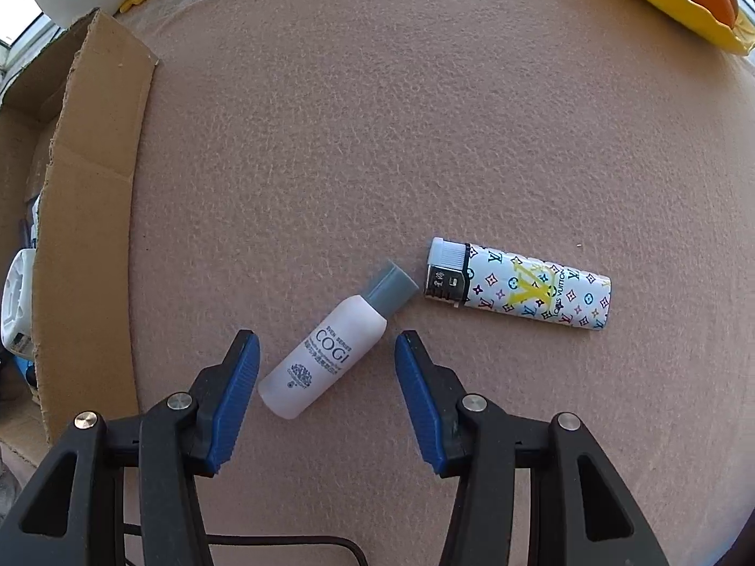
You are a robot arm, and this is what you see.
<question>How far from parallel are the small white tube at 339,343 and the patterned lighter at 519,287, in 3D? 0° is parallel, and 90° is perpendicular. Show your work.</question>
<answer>Ends: upper 405,273; lower 270,409
Axis, lower to upper (right, down, forward): x=0.68, y=-0.73, z=0.08
Other ends: right 609,310; left 427,264
Other axis, left to right: x=0.96, y=0.24, z=-0.10
Result: 62°</answer>
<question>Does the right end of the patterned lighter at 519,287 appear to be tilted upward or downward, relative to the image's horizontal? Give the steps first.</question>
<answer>Ends: right 609,310; left 427,264
Result: Downward</answer>
